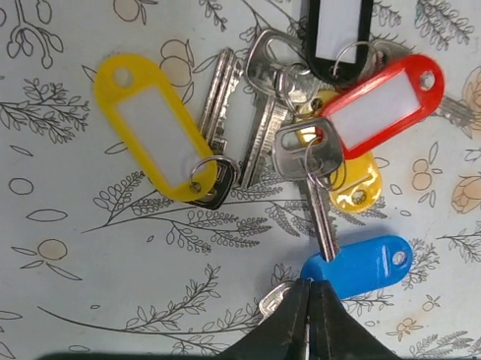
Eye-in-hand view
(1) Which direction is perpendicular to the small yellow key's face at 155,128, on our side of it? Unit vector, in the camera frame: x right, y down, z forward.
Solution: [0.06, 0.21, -0.97]
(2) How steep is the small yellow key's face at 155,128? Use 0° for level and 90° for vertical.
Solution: 2 degrees.
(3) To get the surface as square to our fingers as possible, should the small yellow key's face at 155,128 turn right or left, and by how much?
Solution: Turn it 16 degrees left.
